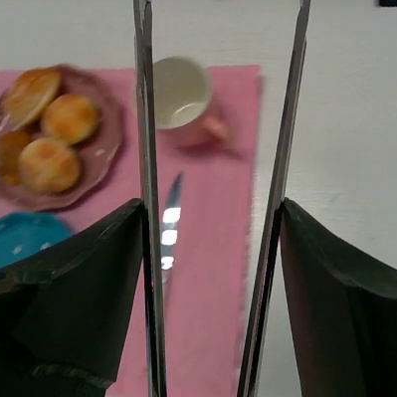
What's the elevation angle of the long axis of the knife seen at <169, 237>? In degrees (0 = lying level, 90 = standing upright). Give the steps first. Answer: Ends: lower <163, 305>; upper <175, 171>
Axis, upper to lower (right, down, forward): x=-0.07, y=0.98, z=-0.16
Up: x=-0.21, y=-0.17, z=-0.96
Result: 0 degrees
